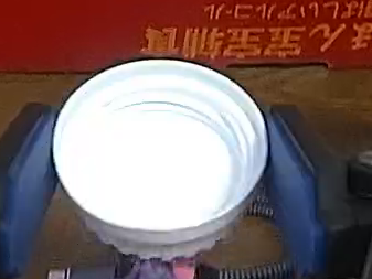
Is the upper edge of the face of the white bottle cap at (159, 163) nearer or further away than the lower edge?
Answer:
further away
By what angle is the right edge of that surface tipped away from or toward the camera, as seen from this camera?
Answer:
toward the camera by 3 degrees
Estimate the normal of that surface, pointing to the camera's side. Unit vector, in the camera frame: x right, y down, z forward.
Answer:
[-0.02, -0.51, -0.86]
